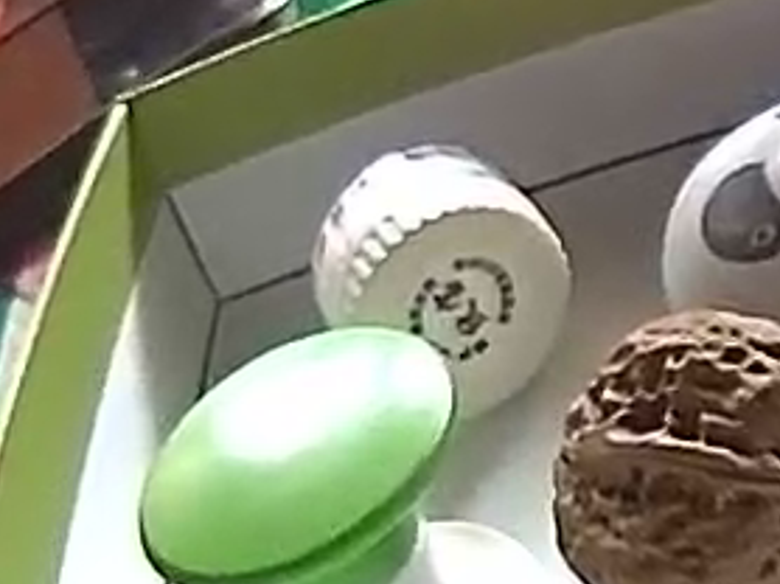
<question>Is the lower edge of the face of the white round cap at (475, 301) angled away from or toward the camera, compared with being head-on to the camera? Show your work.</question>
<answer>Normal (right, down, forward): (0.28, 0.38, -0.88)
Result: Away.</answer>
